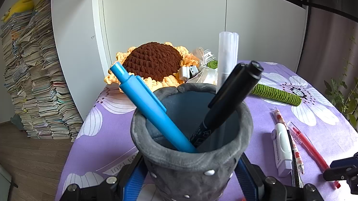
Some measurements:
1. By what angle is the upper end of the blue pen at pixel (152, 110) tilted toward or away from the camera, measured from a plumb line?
10 deg away
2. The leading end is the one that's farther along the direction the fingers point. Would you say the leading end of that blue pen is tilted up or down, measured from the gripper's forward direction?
down
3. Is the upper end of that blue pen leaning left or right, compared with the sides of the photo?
left
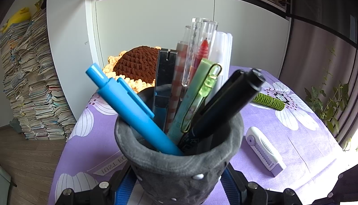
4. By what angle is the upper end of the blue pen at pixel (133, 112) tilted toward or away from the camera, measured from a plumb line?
8 deg away
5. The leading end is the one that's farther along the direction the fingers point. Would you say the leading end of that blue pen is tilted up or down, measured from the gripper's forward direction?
down
